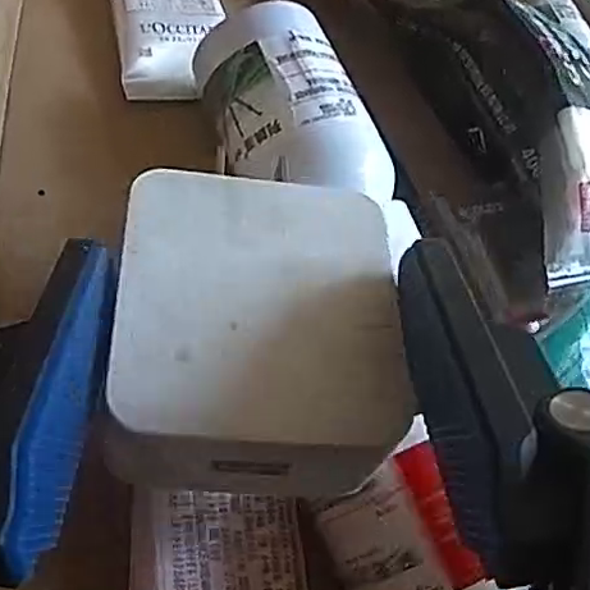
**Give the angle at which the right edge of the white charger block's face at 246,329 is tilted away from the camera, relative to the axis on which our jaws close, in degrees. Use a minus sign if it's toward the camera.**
6

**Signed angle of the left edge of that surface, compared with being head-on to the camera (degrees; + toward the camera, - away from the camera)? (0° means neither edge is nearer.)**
6

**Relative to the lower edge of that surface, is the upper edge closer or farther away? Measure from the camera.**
Farther away

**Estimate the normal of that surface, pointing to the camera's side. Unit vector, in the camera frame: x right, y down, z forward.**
[0.15, -0.40, -0.90]

